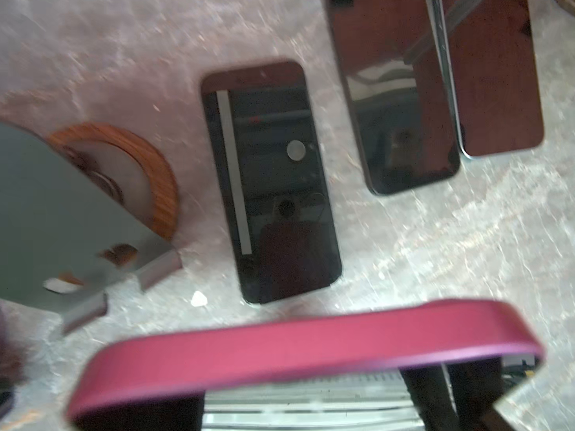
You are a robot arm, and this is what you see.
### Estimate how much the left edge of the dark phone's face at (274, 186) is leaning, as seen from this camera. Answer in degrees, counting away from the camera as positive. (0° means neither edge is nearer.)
3

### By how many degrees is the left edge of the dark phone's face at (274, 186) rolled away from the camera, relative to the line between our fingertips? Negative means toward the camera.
-6

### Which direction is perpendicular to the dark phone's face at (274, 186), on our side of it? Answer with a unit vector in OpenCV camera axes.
(0.00, 0.03, -1.00)

